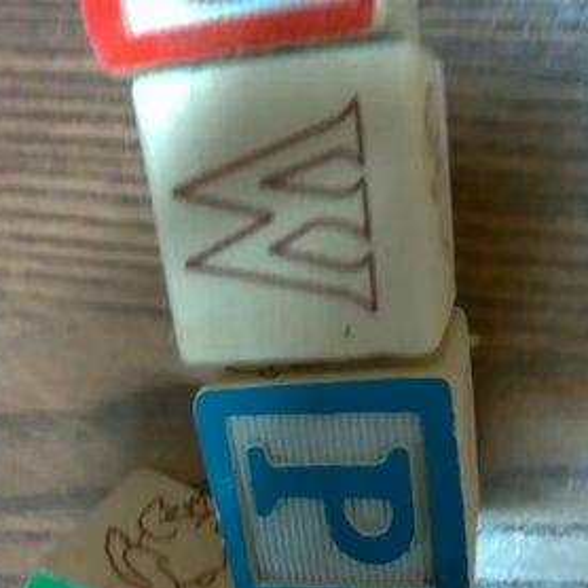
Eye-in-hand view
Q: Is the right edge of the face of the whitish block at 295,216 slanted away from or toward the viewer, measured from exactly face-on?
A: Toward.
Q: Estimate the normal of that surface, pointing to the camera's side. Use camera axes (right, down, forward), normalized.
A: [-0.26, 0.21, -0.94]
